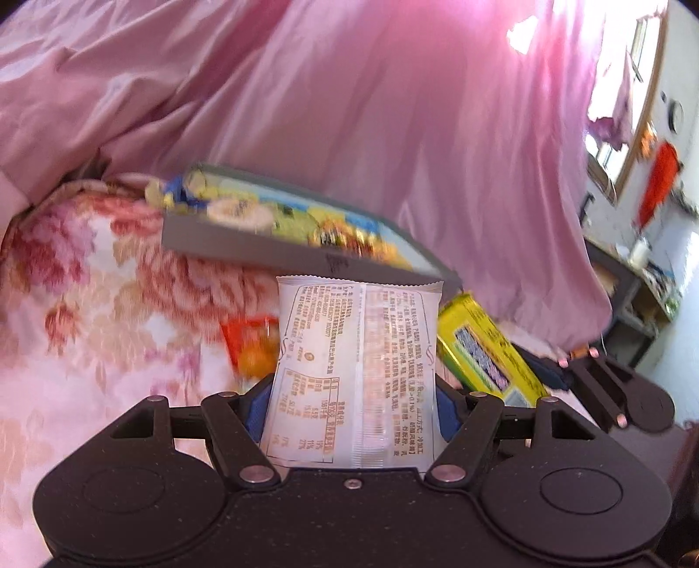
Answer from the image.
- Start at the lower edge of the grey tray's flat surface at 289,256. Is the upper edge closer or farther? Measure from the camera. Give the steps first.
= Normal (right, down, forward): x=0.31, y=0.53, z=-0.79
Result: closer
